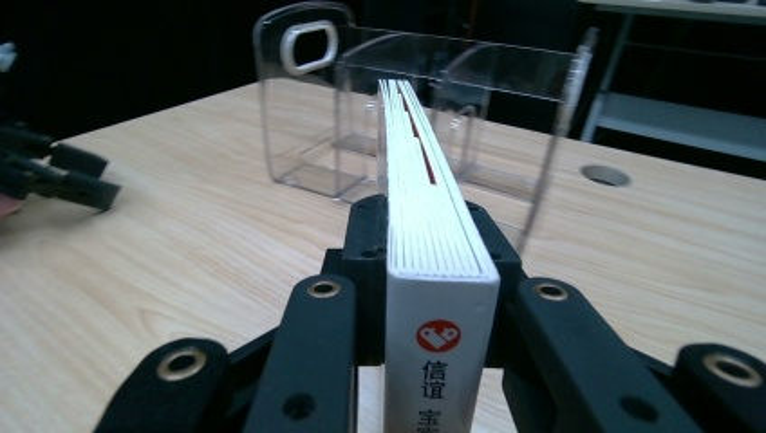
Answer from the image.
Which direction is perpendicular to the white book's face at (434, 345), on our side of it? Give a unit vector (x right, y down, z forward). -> x=0.03, y=0.39, z=-0.92
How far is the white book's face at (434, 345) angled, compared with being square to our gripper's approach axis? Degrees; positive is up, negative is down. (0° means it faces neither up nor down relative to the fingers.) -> -5
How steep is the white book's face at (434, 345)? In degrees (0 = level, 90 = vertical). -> 79°
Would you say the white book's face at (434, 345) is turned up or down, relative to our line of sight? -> down
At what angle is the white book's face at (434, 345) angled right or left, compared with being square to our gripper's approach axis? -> 1° right
